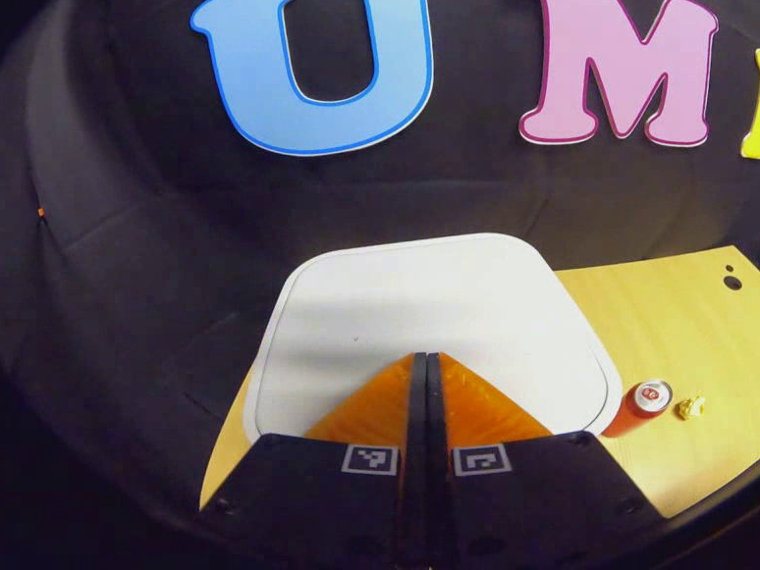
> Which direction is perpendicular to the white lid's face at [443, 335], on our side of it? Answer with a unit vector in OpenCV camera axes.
(-0.18, -0.75, -0.64)
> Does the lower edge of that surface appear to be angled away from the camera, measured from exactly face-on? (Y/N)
N
